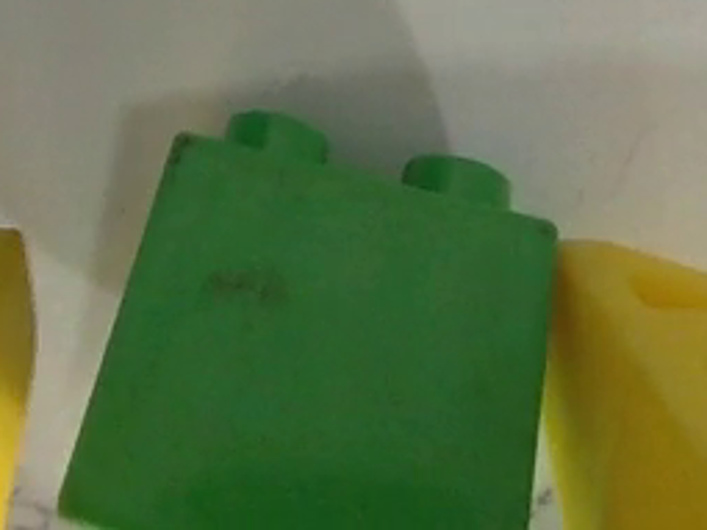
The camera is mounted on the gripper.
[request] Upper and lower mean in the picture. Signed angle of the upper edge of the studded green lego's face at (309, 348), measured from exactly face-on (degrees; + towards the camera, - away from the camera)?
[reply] -2
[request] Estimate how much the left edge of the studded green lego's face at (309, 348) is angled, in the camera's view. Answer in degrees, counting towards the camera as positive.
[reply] 0
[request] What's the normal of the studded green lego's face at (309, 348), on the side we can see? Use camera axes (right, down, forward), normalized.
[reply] [0.03, -0.10, -0.99]
